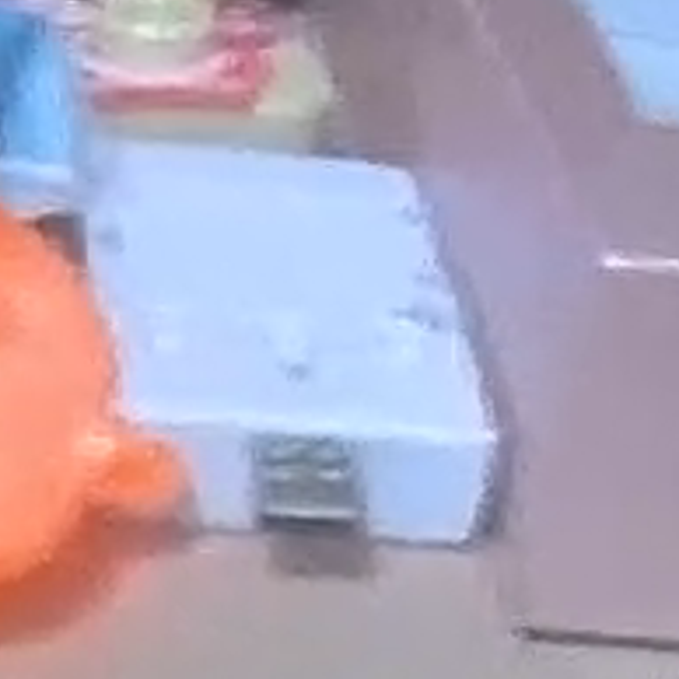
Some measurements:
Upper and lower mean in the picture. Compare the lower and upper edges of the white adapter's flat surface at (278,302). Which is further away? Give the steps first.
Normal (right, down, forward): x=0.14, y=-0.86, z=-0.48
Result: the upper edge

